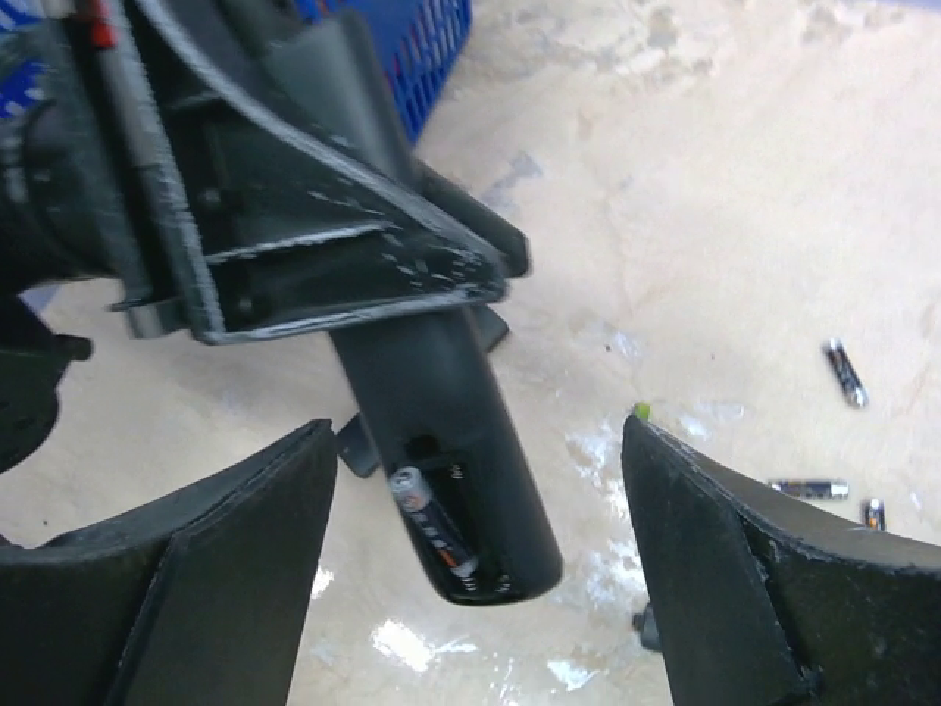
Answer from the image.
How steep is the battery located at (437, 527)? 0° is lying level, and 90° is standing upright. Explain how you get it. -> Ends: upper (397, 470); lower (479, 587)
Axis, lower to upper (right, down, forward): [-0.48, -0.82, -0.32]
Up: [-0.22, -0.35, -0.91]
Result: 43 deg
